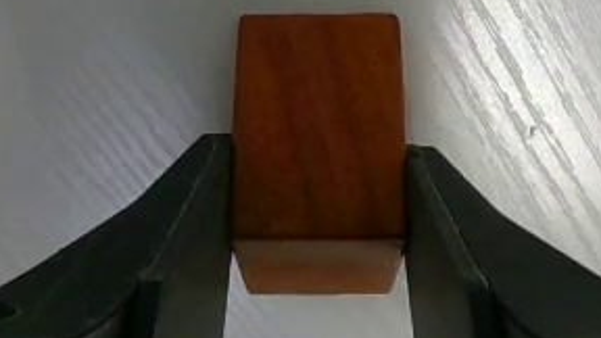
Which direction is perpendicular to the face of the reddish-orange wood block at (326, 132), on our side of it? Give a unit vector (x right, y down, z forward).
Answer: (0.00, -0.20, -0.98)
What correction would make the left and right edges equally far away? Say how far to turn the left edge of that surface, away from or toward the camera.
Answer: Turn it 2 degrees away from the camera.
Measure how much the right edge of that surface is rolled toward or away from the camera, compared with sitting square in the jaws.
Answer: 1 degree away from the camera.
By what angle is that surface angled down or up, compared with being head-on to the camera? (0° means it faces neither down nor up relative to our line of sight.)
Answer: 14 degrees up.
